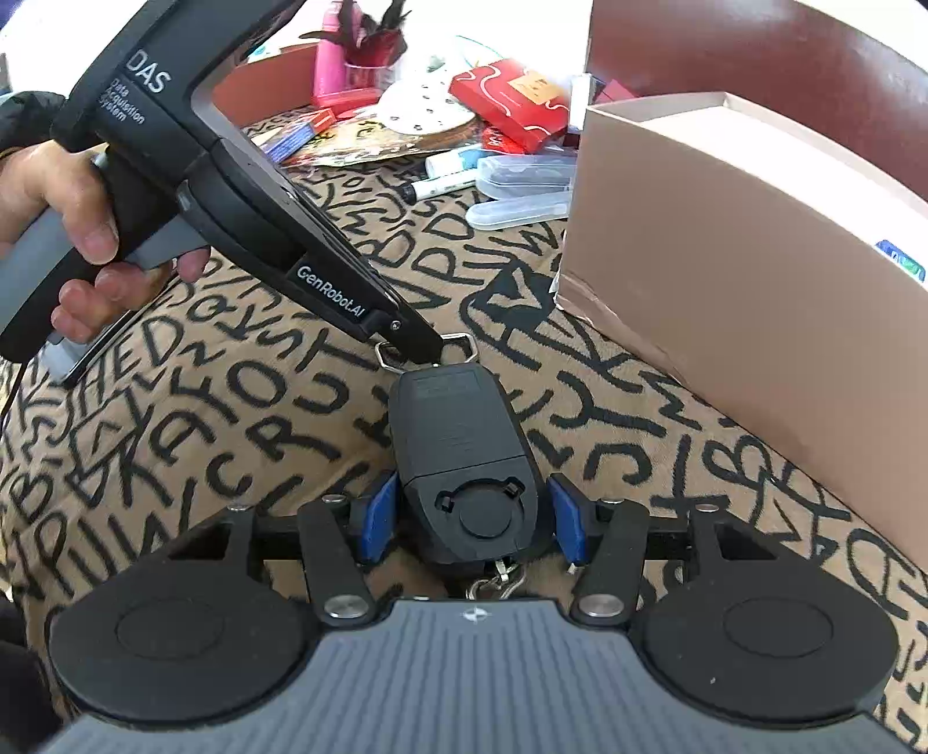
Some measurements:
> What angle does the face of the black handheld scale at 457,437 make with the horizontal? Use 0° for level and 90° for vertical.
4 degrees.
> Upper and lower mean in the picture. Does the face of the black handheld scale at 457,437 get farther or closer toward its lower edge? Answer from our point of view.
Closer.
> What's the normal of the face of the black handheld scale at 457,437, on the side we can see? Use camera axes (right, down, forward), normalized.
x=-0.06, y=-0.65, z=-0.76
